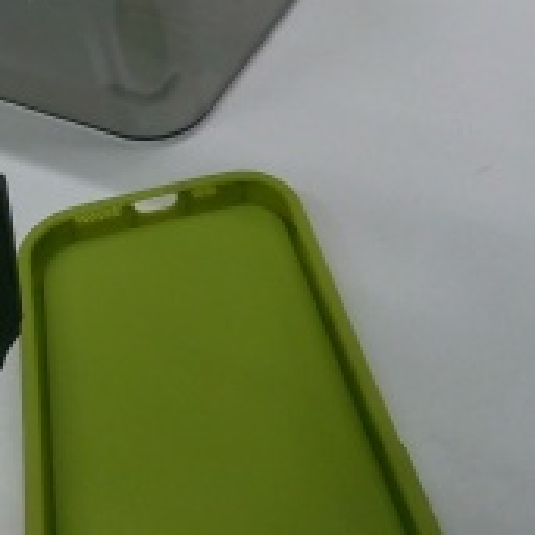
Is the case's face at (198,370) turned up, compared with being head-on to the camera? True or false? true
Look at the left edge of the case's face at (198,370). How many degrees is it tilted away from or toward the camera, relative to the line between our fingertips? away by 3 degrees
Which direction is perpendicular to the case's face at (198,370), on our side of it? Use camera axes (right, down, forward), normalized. x=-0.04, y=-0.59, z=-0.81
